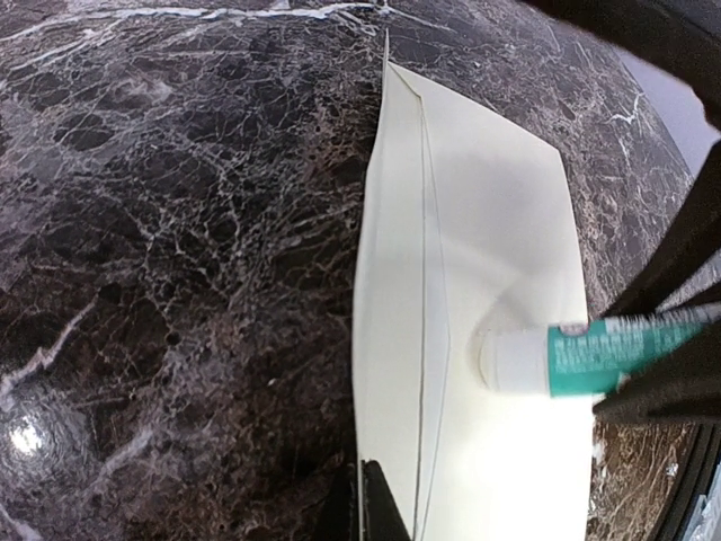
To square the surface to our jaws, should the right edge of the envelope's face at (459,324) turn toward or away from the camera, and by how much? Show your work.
Normal (right, down, forward): (0.40, -0.31, -0.87)
Line between the fingertips: (1.00, -0.02, 0.01)
Result: Turn it 23 degrees toward the camera.
